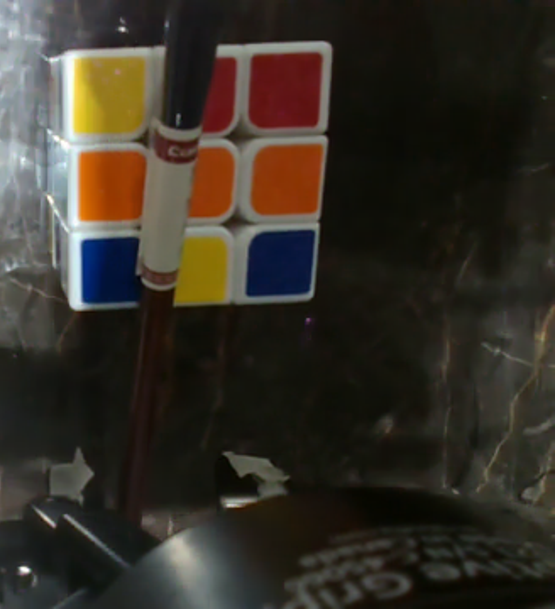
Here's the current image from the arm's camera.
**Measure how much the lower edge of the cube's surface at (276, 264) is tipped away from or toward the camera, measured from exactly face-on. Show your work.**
Normal (right, down, forward): x=0.32, y=0.31, z=-0.90
Result: 16° away

